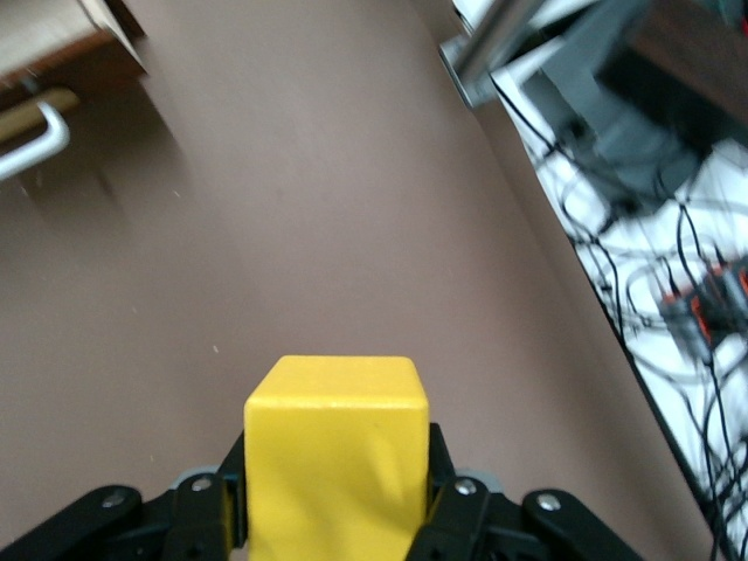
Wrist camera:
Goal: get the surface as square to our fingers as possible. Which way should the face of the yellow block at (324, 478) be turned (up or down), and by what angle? turn it down by 4 degrees
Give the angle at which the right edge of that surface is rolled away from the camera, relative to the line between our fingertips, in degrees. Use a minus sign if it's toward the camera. 3
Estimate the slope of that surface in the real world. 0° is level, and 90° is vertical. 5 degrees
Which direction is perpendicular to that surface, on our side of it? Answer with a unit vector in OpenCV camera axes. x=0.05, y=0.03, z=-1.00
